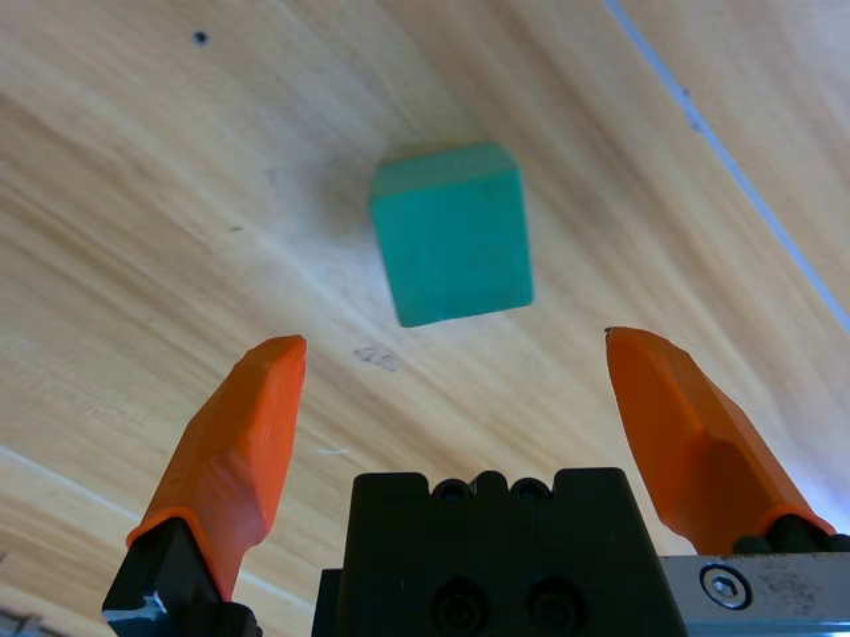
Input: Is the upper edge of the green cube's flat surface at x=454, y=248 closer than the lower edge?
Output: yes
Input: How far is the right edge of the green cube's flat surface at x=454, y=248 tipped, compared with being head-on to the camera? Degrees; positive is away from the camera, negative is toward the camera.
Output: 5
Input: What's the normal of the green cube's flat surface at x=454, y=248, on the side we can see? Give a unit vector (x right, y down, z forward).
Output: [0.04, 0.45, -0.89]
